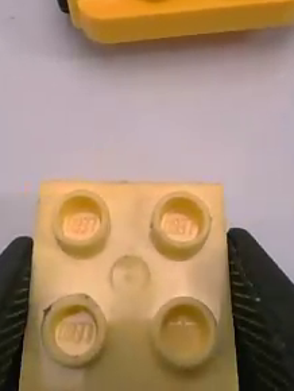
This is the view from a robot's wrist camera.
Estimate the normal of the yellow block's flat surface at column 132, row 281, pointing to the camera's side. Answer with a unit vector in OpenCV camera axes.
(0.01, -0.31, -0.95)
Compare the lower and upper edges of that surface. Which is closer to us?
the lower edge
